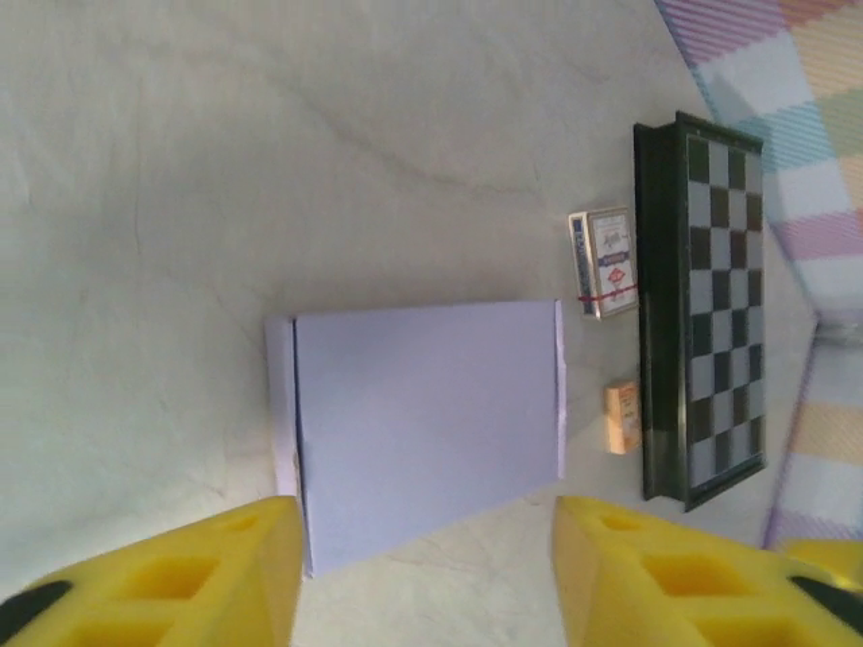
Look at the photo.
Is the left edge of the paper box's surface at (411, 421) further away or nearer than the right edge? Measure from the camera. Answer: nearer
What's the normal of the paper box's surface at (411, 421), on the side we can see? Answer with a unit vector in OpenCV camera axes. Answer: (0.60, 0.01, -0.80)
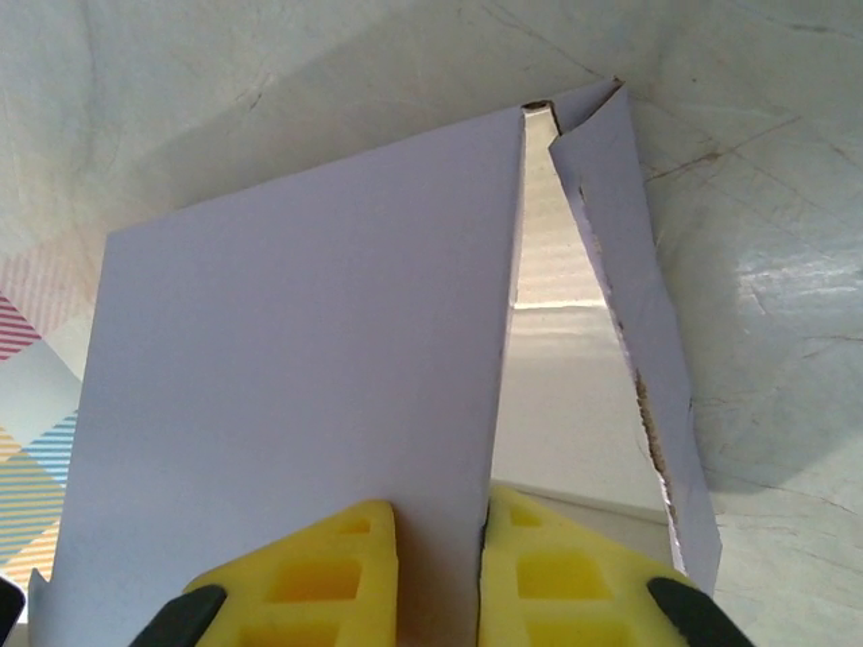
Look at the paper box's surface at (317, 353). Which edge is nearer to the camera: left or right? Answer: the right edge
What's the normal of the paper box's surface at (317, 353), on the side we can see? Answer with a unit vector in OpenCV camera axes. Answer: (-0.64, -0.15, -0.76)
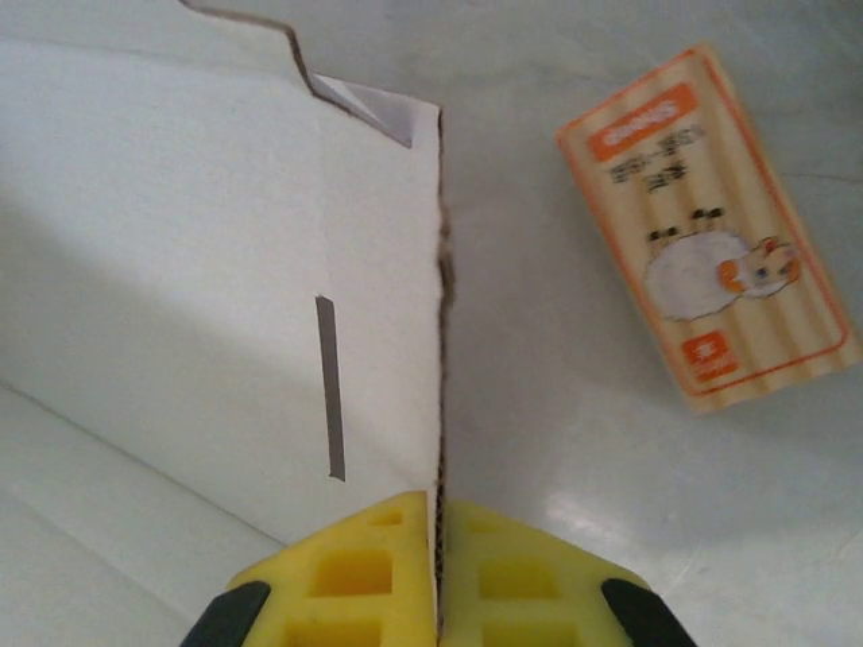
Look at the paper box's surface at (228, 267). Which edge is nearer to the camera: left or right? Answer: the right edge
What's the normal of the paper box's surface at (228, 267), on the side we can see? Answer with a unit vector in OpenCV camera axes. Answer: (-0.40, 0.24, -0.88)
